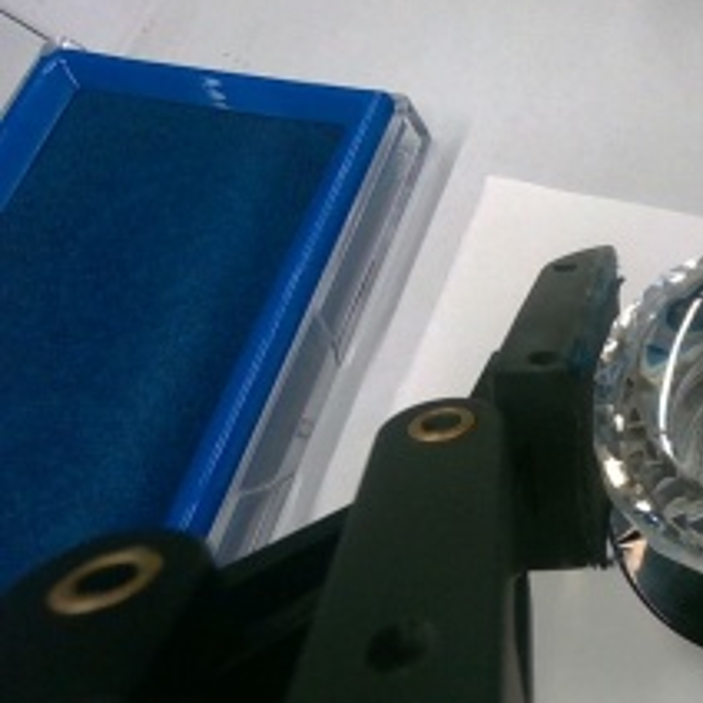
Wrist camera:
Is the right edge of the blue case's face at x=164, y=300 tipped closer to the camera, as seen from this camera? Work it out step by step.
Normal (right, down, forward): [-0.48, -0.36, -0.80]
Result: yes

